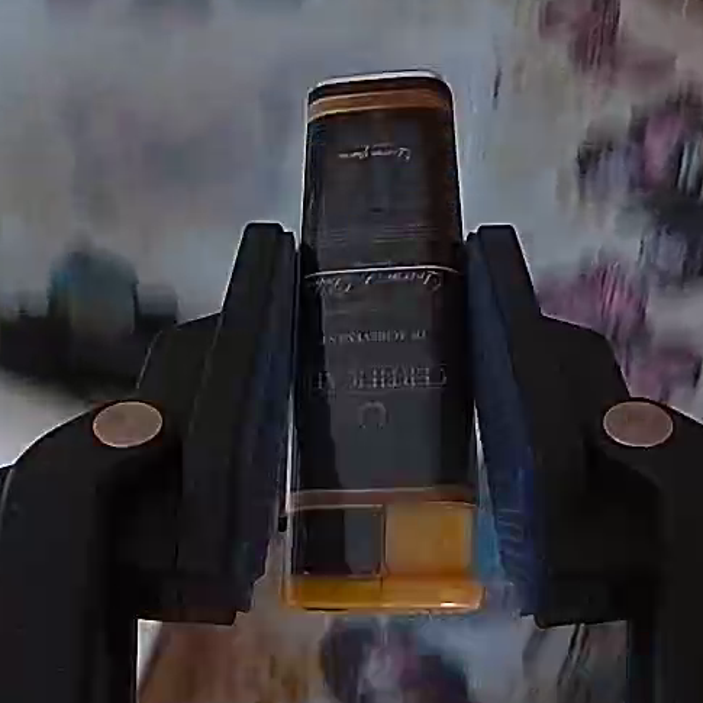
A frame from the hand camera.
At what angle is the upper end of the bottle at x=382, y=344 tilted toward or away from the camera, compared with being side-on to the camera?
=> 31° away from the camera
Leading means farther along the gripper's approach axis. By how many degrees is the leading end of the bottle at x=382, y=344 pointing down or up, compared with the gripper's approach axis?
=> 28° up
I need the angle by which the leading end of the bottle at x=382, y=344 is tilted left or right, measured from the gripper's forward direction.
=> 0°
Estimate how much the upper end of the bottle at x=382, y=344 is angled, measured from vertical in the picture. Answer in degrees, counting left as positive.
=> 0
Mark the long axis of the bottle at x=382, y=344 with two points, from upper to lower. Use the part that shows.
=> x=382, y=73 and x=381, y=613
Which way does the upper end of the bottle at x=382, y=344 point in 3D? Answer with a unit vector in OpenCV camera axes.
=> x=0.02, y=-0.89, z=0.46
